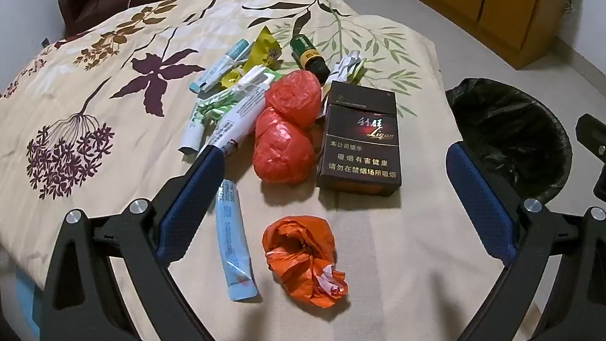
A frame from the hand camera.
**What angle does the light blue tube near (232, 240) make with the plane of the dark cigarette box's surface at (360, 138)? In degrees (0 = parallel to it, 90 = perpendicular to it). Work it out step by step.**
Ends: upper (225, 179); lower (243, 300)
Axis, lower to upper (right, down, forward): (-0.22, -0.85, 0.48)
Other normal: (0.12, -0.43, -0.90)
Result: 5 degrees.

